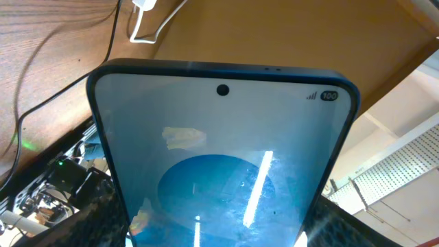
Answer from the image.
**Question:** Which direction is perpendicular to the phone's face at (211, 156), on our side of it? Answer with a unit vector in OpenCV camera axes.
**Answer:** [-0.02, 0.46, -0.89]

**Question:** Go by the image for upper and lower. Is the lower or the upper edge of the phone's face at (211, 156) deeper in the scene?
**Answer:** Lower

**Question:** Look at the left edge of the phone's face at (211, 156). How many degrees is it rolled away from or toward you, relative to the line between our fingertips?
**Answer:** Away by 1 degree

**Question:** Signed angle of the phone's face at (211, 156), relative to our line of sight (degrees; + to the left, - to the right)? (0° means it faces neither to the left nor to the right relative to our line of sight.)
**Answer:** 4

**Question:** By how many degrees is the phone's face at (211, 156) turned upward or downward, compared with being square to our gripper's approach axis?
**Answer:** Down by 2 degrees

